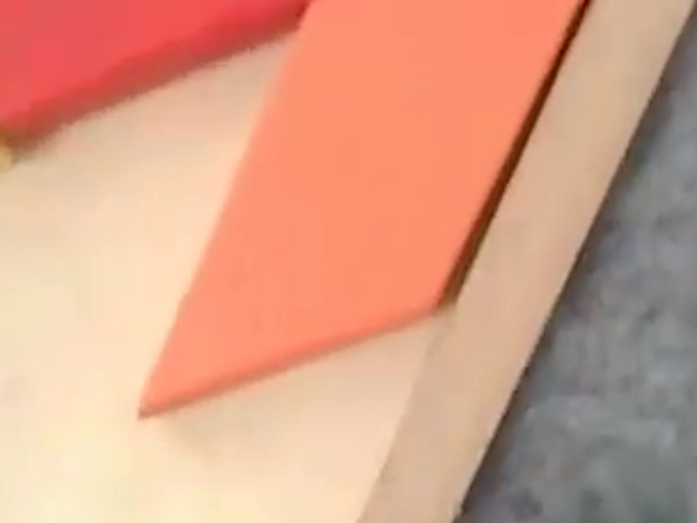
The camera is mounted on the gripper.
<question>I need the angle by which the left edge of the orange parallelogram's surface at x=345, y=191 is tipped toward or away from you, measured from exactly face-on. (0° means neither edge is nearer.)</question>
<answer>Away by 5°</answer>
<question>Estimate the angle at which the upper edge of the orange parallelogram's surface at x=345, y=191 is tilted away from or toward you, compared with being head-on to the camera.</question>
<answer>Away by 8°</answer>
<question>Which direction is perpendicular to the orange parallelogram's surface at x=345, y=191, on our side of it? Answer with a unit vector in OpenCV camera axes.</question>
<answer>[-0.09, -0.07, -0.99]</answer>
